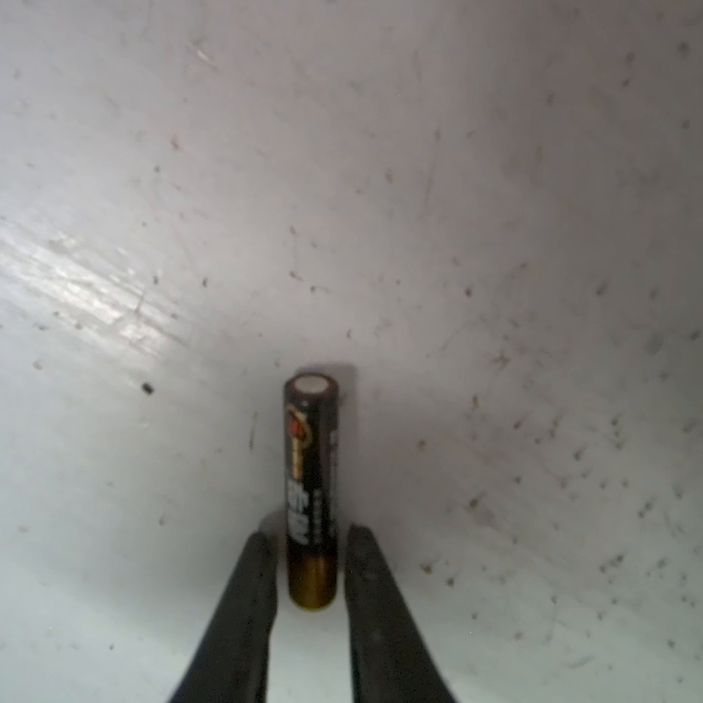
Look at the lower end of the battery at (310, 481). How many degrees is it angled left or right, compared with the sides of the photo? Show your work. Ends: lower (311, 609); upper (309, 373)
Result: 1 degree right.
